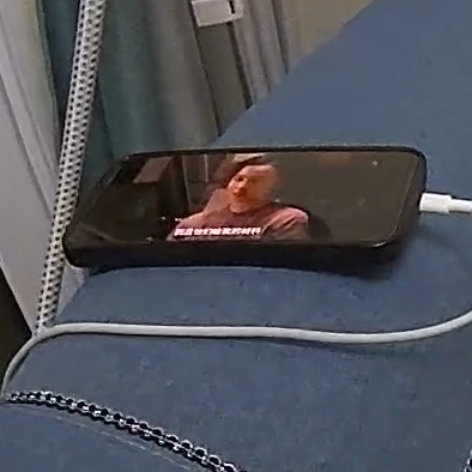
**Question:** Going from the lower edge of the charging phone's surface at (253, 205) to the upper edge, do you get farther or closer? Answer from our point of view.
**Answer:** farther

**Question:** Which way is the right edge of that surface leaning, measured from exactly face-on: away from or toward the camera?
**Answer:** toward

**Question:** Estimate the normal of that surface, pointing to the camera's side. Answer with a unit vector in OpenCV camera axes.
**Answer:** [-0.20, -0.80, -0.57]

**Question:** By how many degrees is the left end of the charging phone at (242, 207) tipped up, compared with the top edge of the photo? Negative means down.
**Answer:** 0

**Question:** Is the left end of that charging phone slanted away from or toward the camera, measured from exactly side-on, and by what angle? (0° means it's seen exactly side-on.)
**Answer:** away by 22 deg

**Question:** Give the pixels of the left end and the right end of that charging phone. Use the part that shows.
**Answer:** (63, 210) and (424, 212)

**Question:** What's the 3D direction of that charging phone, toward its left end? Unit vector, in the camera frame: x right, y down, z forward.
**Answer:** [-0.93, -0.04, 0.37]

